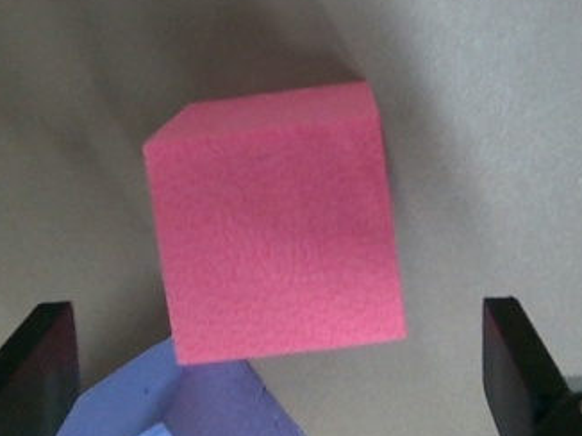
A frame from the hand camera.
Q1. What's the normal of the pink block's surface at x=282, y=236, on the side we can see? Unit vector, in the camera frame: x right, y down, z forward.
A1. [-0.07, 0.30, -0.95]

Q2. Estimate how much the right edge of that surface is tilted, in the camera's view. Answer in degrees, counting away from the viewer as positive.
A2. -5

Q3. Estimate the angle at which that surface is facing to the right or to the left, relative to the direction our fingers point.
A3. 1° to the left.

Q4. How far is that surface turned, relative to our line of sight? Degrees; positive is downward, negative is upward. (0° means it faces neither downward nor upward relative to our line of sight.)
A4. 19

